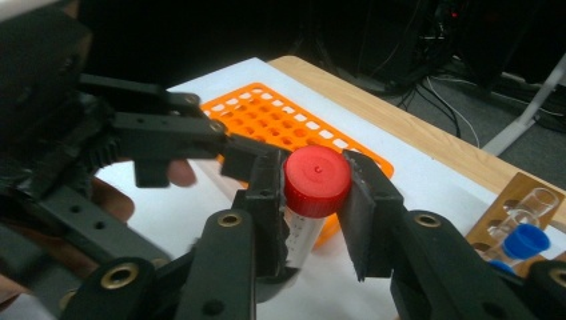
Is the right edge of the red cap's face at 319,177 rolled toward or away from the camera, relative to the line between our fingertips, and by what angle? Away from the camera by 1°.
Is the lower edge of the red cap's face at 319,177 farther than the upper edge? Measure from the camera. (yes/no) No.
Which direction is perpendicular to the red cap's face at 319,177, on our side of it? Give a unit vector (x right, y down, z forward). [0.03, -0.66, -0.75]
